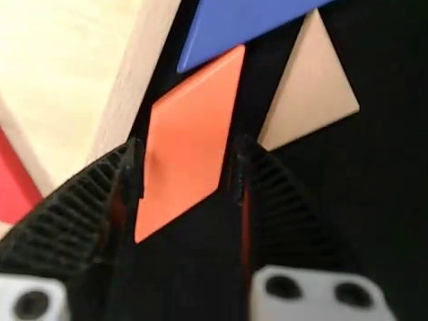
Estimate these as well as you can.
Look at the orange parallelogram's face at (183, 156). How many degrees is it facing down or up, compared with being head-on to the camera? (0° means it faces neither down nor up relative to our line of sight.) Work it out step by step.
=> Normal (right, down, forward): x=0.16, y=0.39, z=-0.91
Result: 22° down.
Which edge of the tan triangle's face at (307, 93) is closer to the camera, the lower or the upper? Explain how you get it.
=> Normal (right, down, forward): x=0.10, y=0.41, z=-0.91
Result: The upper edge.
